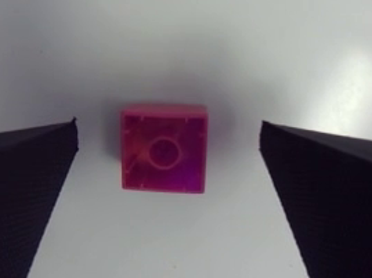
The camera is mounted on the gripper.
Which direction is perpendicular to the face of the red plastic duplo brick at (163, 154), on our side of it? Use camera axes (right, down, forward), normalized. x=-0.07, y=0.26, z=-0.96
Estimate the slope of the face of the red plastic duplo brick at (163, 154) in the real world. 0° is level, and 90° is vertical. 2 degrees.
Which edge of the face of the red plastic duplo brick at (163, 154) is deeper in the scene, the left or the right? The left edge.
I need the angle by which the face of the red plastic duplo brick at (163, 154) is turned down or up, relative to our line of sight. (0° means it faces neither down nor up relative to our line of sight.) 18 degrees down.
